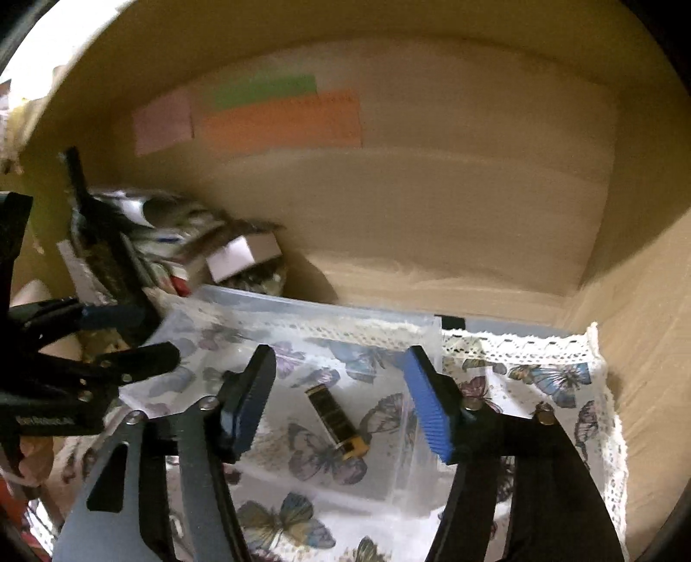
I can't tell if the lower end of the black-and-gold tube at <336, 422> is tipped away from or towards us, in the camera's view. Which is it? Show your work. Ends: lower <359, 459>; upper <314, 385>
Axis, upper to lower (right, down, forward): [0.48, 0.50, -0.72]
Result: Towards us
